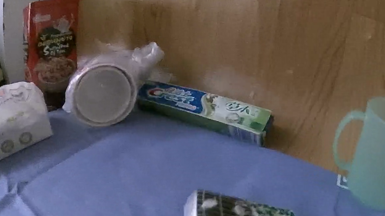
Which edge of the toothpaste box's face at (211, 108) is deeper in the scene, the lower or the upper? Upper
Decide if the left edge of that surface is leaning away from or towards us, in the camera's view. Away
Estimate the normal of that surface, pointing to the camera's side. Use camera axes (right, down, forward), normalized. [-0.19, -0.70, -0.69]
